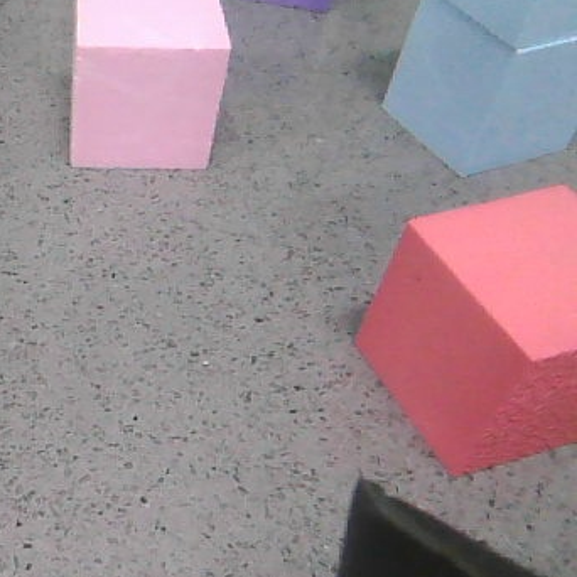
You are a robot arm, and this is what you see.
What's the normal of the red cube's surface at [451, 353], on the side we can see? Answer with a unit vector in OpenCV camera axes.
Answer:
(-0.85, 0.21, -0.49)
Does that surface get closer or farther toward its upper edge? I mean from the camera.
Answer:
closer
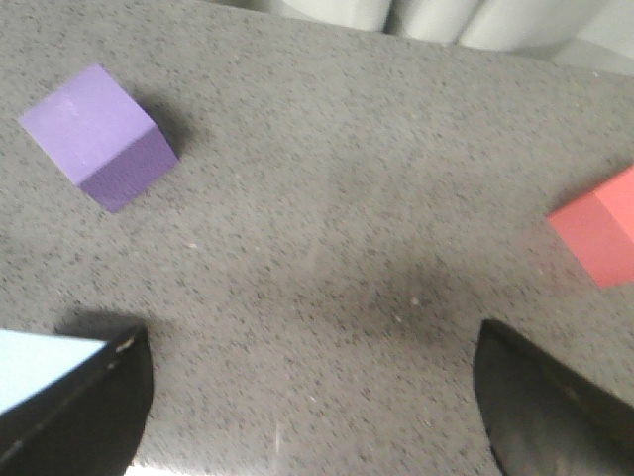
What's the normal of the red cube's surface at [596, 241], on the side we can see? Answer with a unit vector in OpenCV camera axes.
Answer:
(-0.84, 0.51, -0.17)
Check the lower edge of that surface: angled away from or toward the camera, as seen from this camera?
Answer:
away
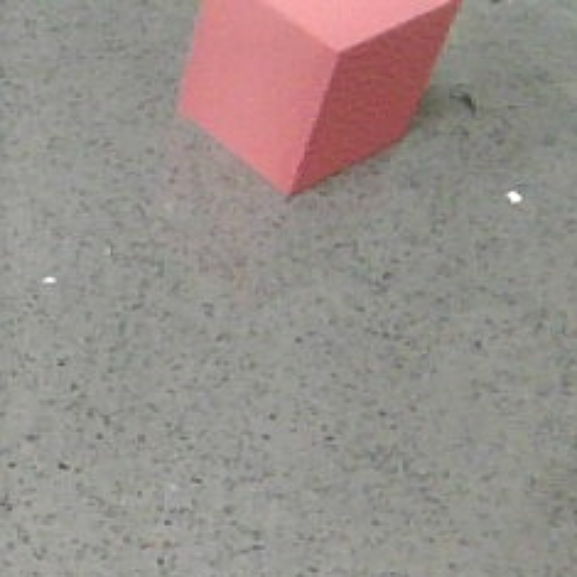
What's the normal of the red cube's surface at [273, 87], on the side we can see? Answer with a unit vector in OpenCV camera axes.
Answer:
(-0.67, 0.38, -0.64)
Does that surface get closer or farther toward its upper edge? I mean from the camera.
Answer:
closer
